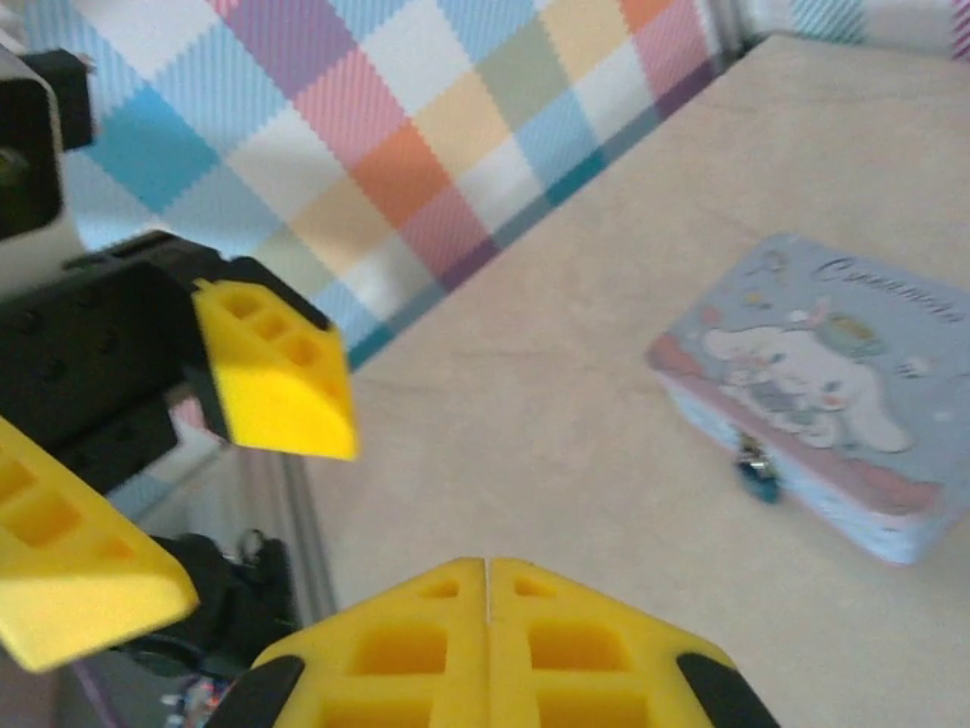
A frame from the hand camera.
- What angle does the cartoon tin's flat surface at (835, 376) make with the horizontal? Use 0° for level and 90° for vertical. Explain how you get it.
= Normal (right, down, forward): (-0.51, -0.56, -0.65)
Up: (-0.50, -0.58, -0.65)
Result: 1 degree.
